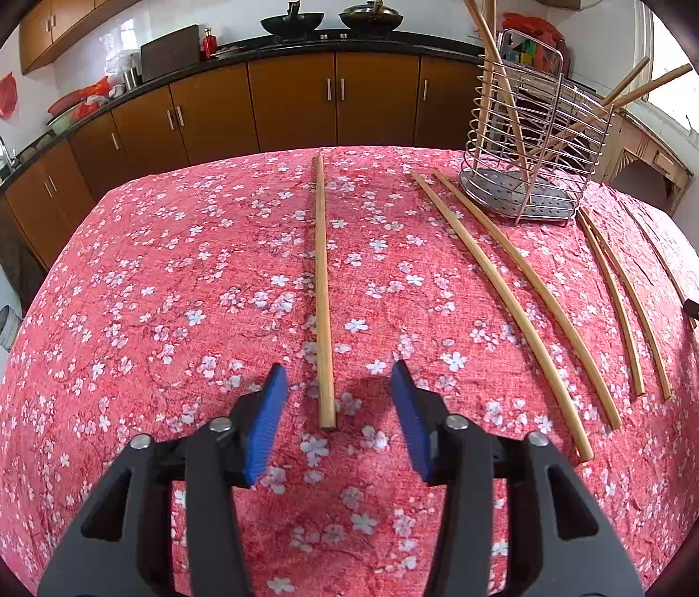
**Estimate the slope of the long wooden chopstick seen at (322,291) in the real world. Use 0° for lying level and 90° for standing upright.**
0 degrees

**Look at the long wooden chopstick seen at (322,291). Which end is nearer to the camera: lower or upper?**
Lower

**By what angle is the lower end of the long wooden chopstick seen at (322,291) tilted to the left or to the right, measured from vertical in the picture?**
Right by 2 degrees

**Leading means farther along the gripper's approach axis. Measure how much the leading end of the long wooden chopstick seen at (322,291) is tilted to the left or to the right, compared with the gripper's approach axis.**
Left by 4 degrees

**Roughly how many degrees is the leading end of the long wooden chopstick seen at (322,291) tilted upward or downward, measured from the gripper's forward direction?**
Up by 36 degrees

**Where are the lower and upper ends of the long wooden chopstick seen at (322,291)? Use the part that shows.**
(328,429) and (319,152)

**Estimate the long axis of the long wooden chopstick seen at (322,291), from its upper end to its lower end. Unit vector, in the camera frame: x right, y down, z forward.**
(0.08, 0.79, -0.61)

